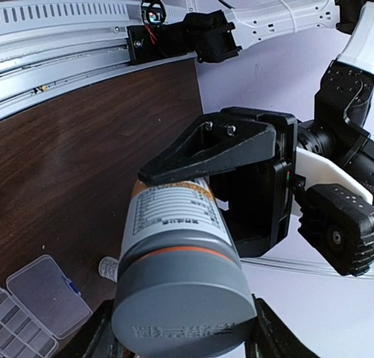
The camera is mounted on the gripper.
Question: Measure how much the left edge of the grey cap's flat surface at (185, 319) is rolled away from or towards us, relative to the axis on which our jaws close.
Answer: Towards us by 1°.

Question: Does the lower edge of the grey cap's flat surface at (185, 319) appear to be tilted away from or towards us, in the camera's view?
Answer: Away from us.

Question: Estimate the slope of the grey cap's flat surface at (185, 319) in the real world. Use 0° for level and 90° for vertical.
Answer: 61°.

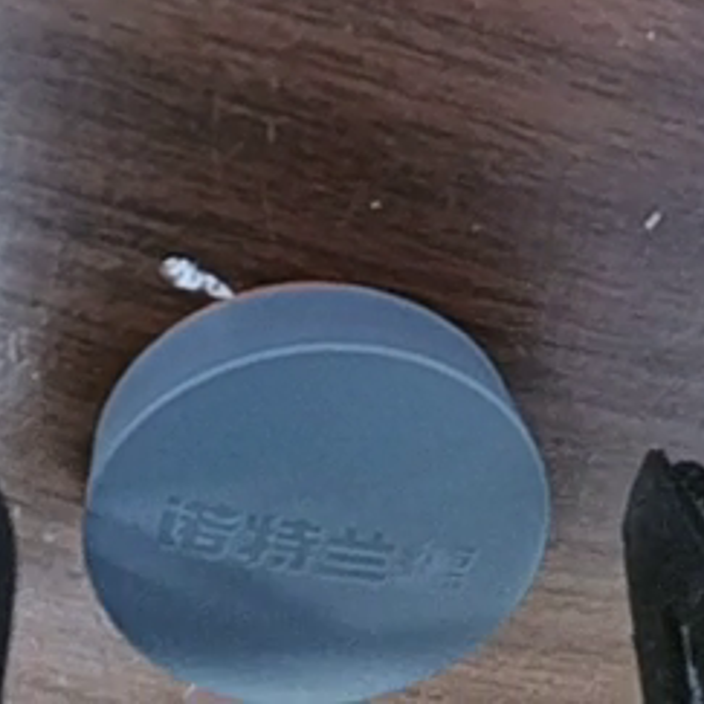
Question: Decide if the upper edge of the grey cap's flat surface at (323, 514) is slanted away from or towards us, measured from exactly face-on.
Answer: Towards us.

